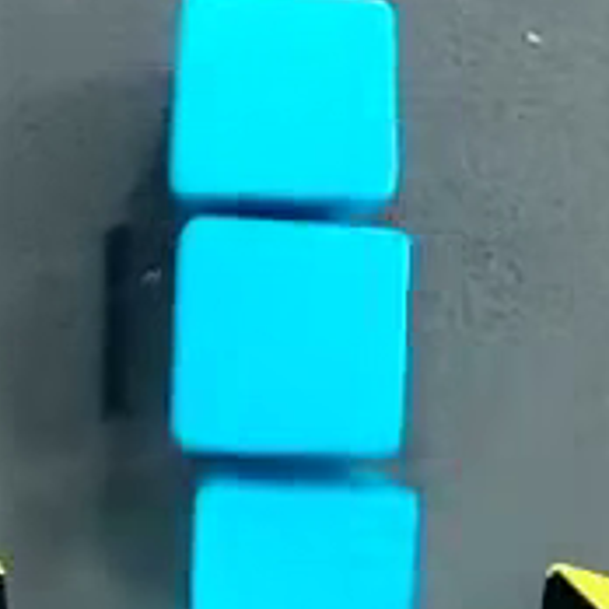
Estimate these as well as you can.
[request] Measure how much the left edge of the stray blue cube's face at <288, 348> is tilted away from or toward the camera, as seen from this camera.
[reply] toward by 5 deg
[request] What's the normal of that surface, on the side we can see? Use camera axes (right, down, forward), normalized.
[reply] [0.12, -0.04, -0.99]
